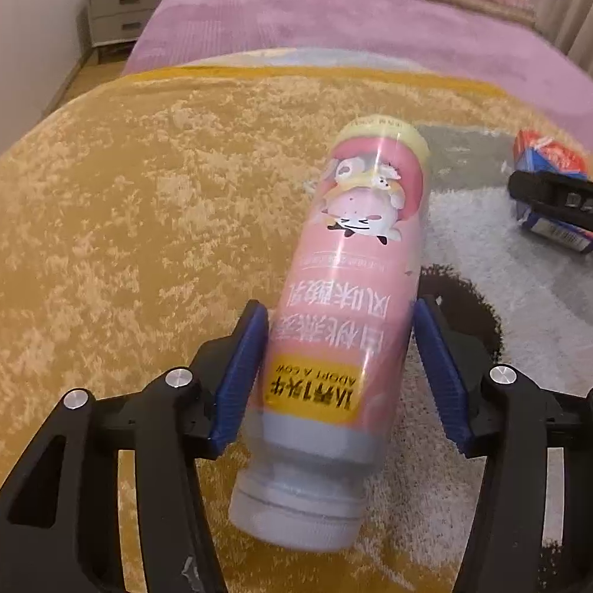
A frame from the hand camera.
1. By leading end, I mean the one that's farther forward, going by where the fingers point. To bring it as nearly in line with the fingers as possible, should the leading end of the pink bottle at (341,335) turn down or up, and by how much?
Turn it down by 40°
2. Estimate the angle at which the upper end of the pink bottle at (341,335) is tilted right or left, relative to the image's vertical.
Right by 12°
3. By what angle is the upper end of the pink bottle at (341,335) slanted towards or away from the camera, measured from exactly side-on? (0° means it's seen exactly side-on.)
Away by 24°
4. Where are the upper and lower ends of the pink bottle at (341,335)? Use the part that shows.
(384,116) and (293,548)
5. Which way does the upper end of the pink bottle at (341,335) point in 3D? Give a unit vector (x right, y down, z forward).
(0.25, -0.91, 0.34)
